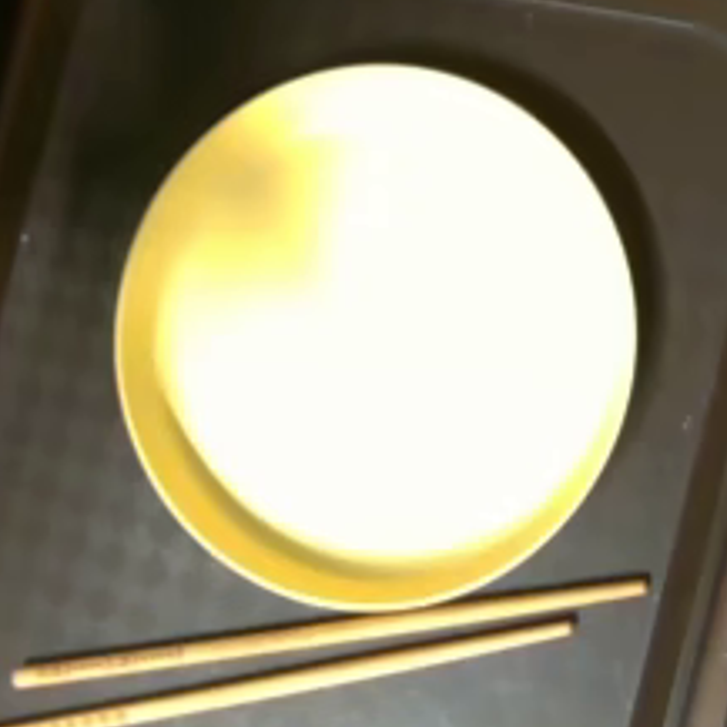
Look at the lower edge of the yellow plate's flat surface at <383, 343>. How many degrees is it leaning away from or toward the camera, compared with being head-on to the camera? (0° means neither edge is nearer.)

toward by 2 deg

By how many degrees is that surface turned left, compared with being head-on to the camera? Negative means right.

17

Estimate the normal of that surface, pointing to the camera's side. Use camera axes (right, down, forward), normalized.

(-0.31, -0.02, -0.95)

